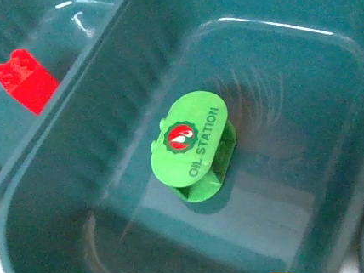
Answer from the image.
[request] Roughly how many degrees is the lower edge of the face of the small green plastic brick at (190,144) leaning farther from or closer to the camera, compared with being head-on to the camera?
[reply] 26 degrees closer
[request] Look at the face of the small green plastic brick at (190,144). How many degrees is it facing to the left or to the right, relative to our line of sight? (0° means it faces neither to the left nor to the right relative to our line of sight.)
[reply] 19 degrees left
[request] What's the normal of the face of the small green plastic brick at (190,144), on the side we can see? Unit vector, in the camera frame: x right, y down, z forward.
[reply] x=-0.31, y=-0.44, z=-0.84
